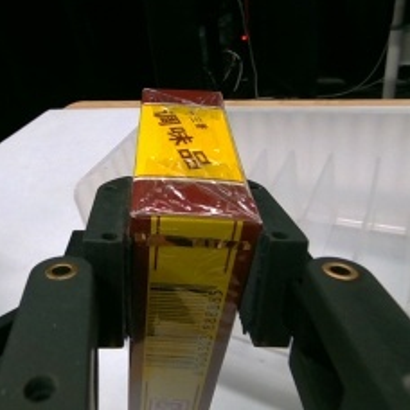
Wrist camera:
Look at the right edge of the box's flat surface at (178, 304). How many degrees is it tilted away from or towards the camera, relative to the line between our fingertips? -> 1 degree towards
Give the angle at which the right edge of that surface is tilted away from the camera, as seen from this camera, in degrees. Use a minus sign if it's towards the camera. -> 5
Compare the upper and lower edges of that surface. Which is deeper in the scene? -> lower
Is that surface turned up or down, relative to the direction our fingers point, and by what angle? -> 15 degrees down
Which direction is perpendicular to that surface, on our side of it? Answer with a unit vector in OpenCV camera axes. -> (0.11, 0.57, -0.81)
